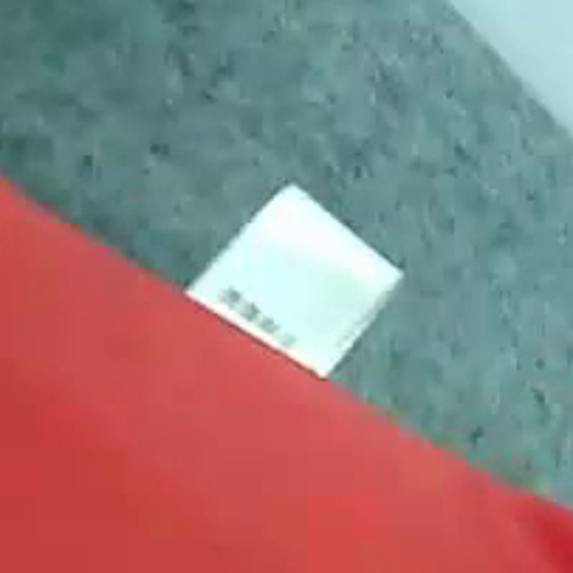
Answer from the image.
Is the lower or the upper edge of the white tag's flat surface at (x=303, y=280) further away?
Upper
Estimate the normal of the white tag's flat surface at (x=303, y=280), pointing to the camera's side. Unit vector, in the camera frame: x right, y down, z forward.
[0.30, -0.46, -0.83]
